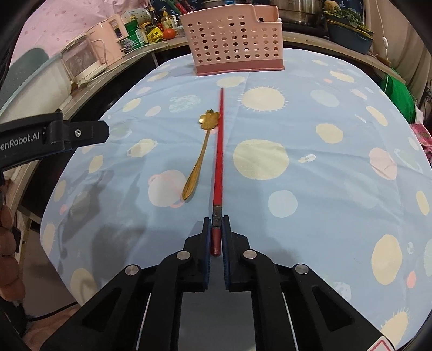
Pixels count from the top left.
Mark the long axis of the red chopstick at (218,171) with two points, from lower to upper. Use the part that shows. (215,255) and (222,88)
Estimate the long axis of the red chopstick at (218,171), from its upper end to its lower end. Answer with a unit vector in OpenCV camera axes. [-0.04, 0.81, -0.58]
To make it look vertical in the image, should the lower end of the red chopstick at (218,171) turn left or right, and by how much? turn it right by 2 degrees
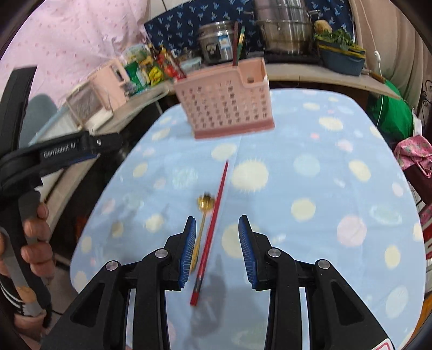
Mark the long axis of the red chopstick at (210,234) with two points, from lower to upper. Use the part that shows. (192,305) and (227,160)
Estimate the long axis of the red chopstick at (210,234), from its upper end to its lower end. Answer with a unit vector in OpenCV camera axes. [-0.20, 0.75, -0.63]
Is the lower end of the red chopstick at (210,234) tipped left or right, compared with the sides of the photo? left
